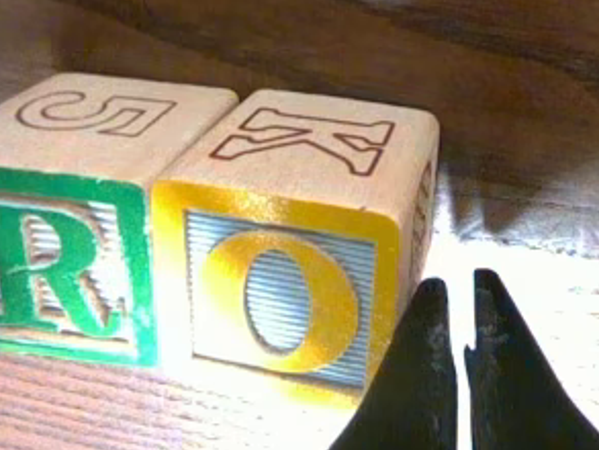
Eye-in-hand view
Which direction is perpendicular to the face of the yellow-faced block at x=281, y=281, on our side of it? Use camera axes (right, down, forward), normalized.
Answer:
[-0.28, 0.50, -0.82]
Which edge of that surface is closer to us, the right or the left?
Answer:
Right.
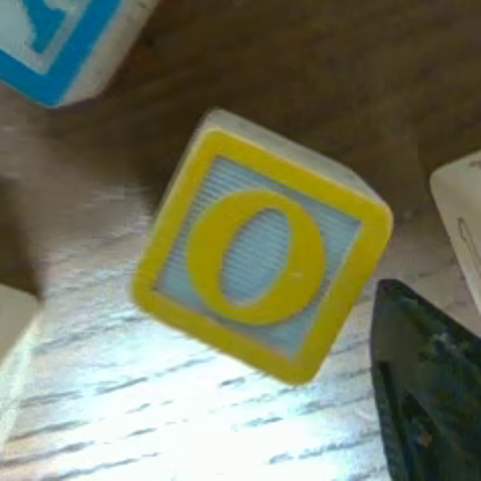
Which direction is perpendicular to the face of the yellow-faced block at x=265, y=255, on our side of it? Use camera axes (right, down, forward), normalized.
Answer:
[0.00, 0.23, -0.97]
